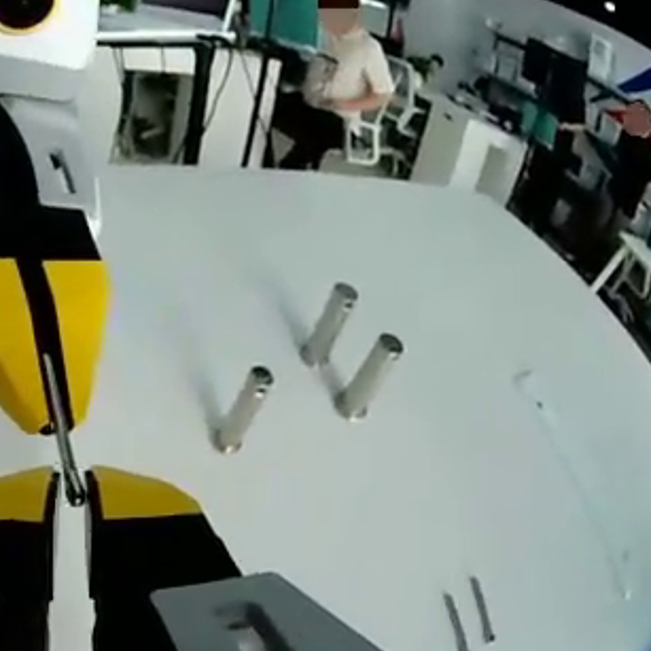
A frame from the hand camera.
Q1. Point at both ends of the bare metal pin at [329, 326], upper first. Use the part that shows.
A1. [348, 285] and [307, 366]

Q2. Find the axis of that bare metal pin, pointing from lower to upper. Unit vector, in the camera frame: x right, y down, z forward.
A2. (0.39, -0.75, -0.54)

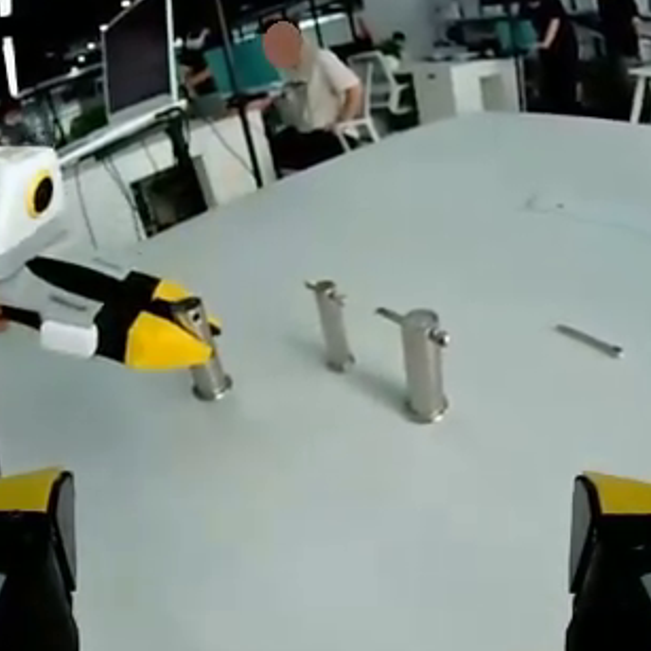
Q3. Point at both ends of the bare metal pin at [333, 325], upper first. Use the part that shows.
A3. [325, 279] and [341, 372]

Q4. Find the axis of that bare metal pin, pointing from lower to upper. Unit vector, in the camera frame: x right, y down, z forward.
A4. (-0.15, -0.80, -0.58)

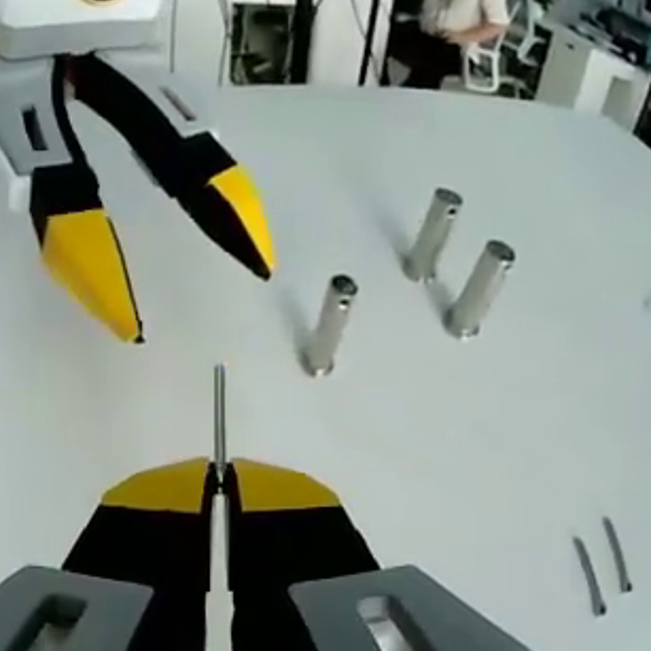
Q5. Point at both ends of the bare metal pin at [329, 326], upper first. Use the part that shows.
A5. [346, 276] and [311, 376]

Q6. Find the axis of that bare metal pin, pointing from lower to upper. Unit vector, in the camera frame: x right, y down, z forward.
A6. (0.21, -0.62, -0.76)

